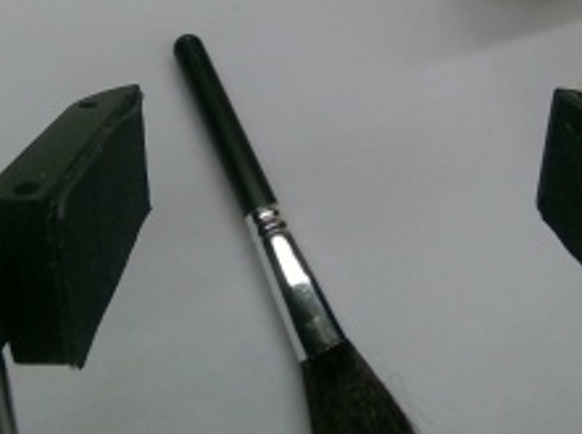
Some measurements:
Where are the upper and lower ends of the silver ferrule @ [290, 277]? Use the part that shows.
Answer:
[260, 208] and [322, 350]
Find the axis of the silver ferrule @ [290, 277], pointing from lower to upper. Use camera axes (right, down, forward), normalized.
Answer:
x=-0.40, y=-0.87, z=0.29
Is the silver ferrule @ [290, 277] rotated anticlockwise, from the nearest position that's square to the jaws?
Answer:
yes
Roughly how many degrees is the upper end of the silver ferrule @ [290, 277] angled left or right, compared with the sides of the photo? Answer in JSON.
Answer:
{"direction": "left", "degrees": 24}
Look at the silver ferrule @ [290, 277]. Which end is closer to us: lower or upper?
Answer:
lower
